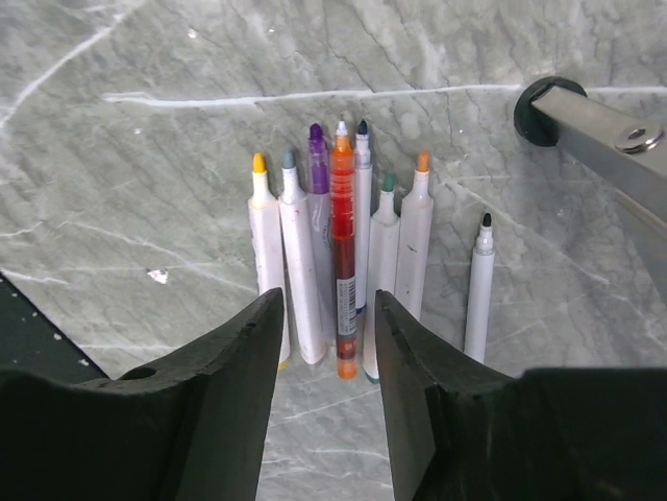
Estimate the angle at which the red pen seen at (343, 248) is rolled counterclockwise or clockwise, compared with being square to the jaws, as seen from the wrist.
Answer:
2 deg CCW
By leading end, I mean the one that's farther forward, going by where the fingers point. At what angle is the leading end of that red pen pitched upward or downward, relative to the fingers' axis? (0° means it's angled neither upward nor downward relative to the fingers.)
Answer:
67 deg up
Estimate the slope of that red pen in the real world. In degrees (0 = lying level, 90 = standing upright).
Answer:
4 deg
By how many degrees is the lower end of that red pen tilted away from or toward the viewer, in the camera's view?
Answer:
31 deg away
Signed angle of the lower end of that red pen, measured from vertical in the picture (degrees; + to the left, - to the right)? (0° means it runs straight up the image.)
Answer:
-2
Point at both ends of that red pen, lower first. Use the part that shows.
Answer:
(348, 379) and (338, 117)
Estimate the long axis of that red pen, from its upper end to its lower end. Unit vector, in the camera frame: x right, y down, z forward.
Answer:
[0.05, 0.88, 0.46]
